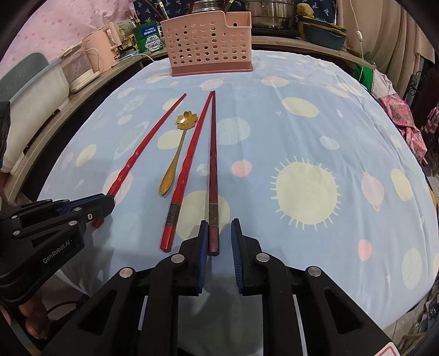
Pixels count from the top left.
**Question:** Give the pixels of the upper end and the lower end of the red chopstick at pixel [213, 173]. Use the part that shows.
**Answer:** [213, 90] and [213, 255]

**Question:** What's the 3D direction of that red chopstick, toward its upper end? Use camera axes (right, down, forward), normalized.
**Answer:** [-0.02, -0.81, 0.59]

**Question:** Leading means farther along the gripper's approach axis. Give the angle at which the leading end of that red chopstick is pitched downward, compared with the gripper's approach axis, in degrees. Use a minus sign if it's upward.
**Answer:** -41

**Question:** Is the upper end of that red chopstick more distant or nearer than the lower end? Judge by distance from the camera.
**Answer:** More distant

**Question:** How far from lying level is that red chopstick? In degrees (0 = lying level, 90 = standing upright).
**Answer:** 1 deg

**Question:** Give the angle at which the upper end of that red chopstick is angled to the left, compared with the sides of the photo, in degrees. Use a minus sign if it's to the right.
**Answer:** 0

